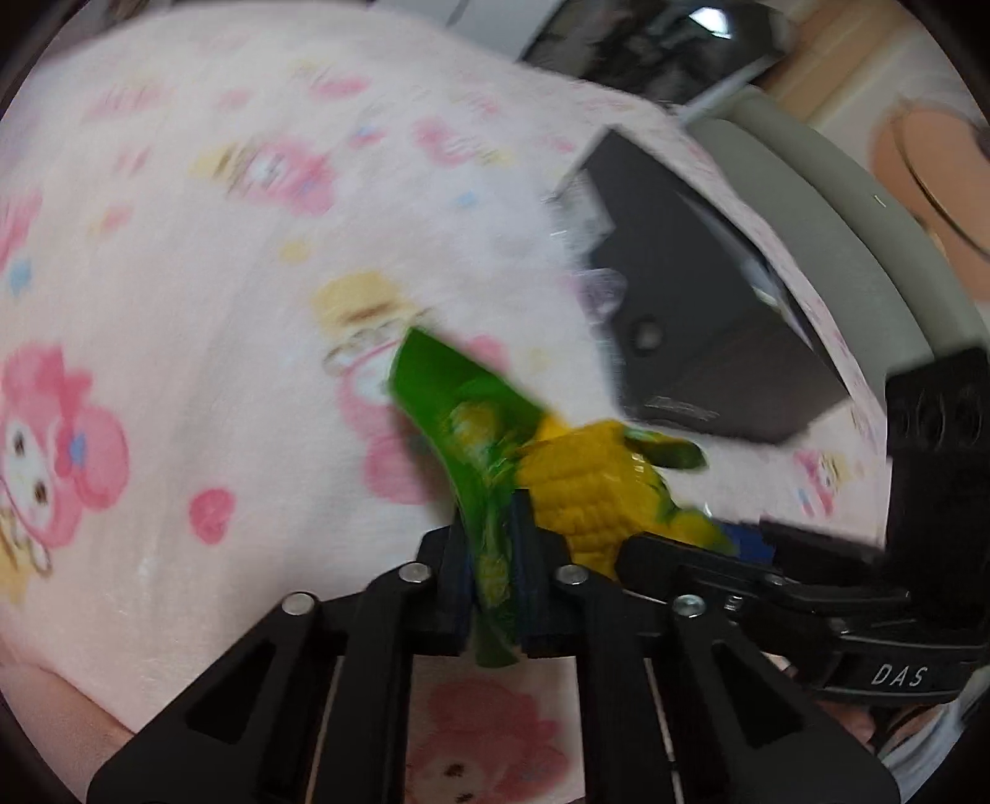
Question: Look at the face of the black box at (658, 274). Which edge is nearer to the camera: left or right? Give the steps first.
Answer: Normal (right, down, forward): [-0.86, -0.15, -0.48]
Result: The right edge

